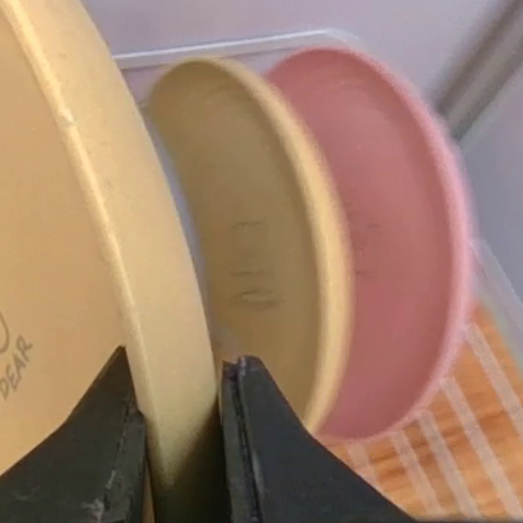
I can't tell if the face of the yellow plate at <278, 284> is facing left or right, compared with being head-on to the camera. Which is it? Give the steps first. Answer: Normal (right, down, forward): [-0.90, 0.07, -0.43]
Result: left
